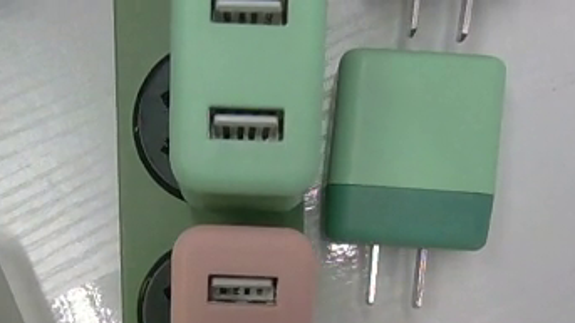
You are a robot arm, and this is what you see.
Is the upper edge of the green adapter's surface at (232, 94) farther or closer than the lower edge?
farther
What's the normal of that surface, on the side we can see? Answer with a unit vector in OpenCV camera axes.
x=0.04, y=-0.11, z=-0.99
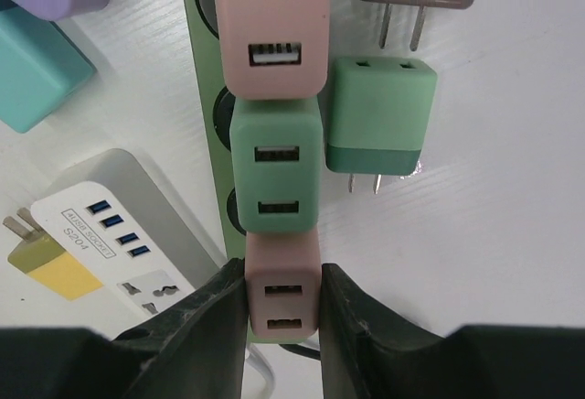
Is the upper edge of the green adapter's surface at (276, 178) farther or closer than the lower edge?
closer
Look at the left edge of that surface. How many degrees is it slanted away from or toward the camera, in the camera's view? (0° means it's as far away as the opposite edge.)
away from the camera by 4 deg
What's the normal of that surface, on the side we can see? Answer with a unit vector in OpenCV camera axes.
x=-0.02, y=0.55, z=-0.83
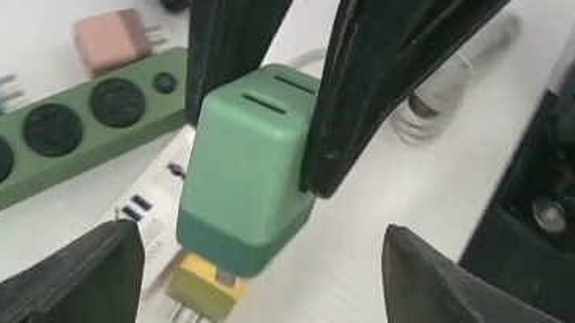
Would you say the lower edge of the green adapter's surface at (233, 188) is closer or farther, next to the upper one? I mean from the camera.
farther
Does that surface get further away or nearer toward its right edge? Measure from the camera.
nearer
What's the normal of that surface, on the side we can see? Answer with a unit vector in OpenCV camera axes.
x=-0.38, y=0.34, z=-0.86
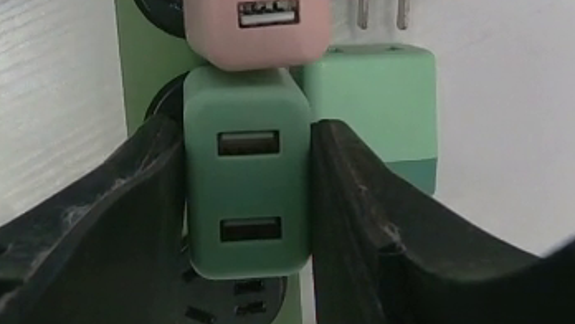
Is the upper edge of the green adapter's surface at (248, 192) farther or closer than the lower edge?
closer
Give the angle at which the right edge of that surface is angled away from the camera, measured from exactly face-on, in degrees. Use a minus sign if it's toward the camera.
5
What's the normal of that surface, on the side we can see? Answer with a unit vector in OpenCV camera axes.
x=0.13, y=0.29, z=-0.95
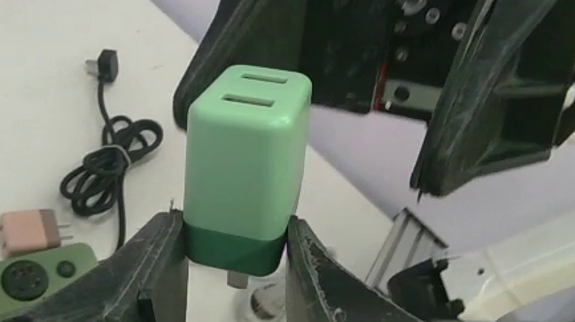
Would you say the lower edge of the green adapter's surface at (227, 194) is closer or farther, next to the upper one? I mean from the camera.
farther
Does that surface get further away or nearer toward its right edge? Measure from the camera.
nearer
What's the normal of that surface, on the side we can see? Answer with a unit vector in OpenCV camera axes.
x=-0.16, y=0.38, z=-0.91
